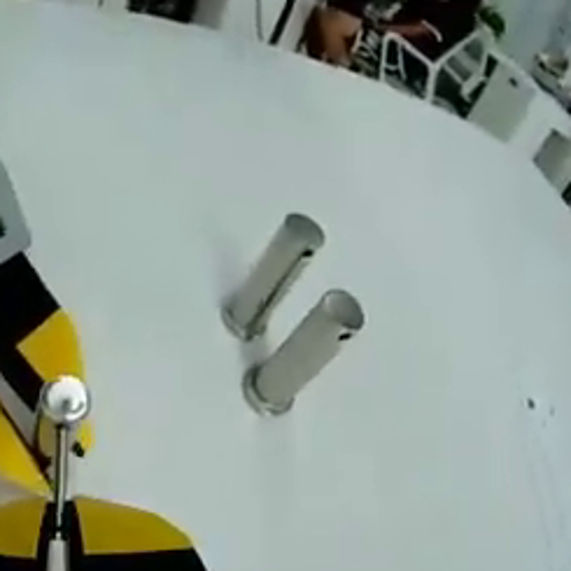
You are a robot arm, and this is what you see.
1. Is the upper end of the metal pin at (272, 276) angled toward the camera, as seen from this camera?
yes
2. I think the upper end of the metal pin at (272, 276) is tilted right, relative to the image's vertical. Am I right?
yes
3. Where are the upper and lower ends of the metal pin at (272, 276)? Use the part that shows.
(309, 219) and (232, 332)
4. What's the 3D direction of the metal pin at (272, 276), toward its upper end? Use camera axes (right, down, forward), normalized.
x=0.48, y=-0.63, z=-0.61
